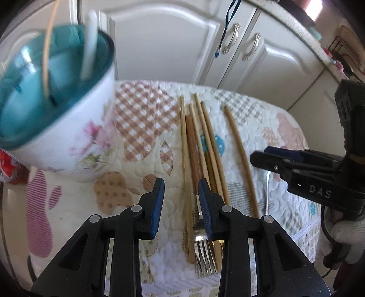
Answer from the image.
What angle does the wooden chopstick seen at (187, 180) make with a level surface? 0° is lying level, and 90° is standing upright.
1 degree.
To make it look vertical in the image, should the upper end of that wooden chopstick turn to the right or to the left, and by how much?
Turn it 4 degrees to the right.
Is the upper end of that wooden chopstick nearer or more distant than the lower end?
More distant.
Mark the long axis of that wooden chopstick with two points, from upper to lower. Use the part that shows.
(181, 95) and (191, 263)
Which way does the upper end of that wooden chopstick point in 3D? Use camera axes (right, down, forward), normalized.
(-0.06, -0.90, 0.44)
